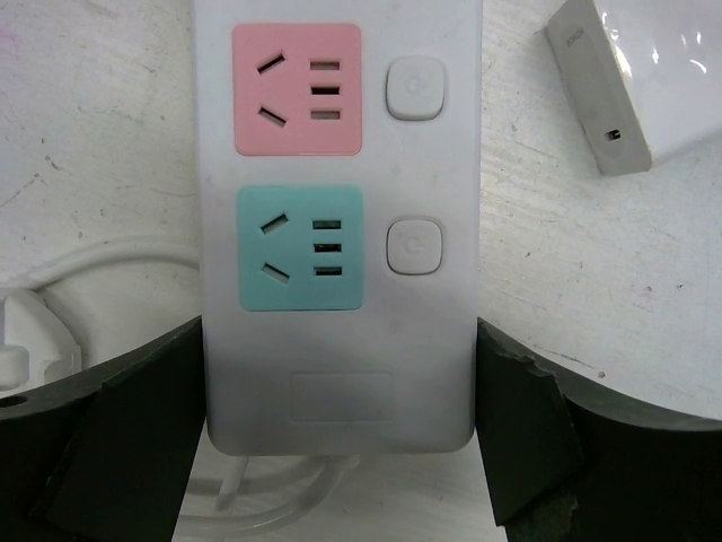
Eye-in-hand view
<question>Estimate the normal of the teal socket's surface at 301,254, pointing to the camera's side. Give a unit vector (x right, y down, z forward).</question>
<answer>x=0.02, y=0.10, z=-0.99</answer>
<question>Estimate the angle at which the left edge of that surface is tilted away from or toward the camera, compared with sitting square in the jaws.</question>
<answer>1° toward the camera</answer>
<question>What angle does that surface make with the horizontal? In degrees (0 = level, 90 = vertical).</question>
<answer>2°</answer>
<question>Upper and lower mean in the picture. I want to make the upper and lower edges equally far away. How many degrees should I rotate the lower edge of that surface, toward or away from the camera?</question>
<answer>turn it 4° toward the camera</answer>
